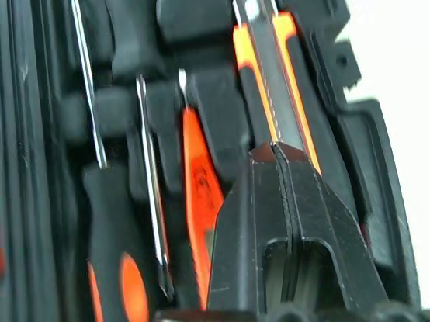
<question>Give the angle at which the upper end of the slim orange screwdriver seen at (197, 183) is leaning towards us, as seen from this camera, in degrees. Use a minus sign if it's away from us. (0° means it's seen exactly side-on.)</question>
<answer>-5</answer>
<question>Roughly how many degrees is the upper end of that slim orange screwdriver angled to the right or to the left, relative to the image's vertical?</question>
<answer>to the left by 4 deg</answer>
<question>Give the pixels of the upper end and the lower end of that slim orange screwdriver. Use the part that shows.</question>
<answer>(190, 69) and (207, 308)</answer>
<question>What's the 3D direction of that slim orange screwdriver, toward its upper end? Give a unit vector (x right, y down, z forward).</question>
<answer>[-0.09, -0.99, 0.14]</answer>
